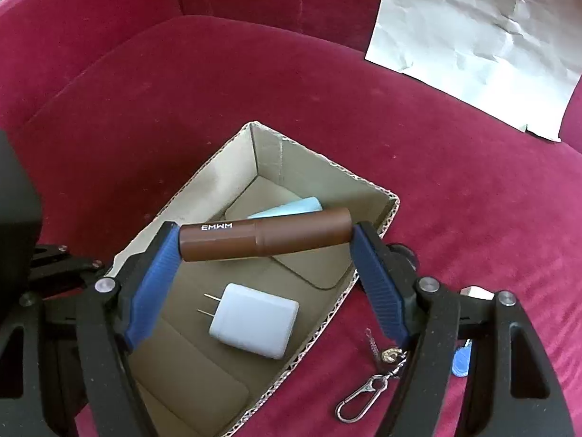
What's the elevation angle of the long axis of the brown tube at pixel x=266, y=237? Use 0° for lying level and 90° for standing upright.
2 degrees
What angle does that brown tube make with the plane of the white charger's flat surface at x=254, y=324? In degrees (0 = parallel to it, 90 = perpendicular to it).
3 degrees
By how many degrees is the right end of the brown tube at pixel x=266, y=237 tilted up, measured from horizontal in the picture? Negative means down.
6
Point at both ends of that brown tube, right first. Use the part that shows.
x=352, y=225 and x=179, y=243
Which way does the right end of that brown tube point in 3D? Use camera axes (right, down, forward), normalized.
[0.99, -0.11, 0.10]
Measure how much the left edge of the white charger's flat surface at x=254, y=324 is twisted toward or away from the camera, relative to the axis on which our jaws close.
away from the camera by 4 degrees
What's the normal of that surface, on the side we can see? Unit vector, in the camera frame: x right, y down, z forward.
[0.00, -0.42, -0.91]
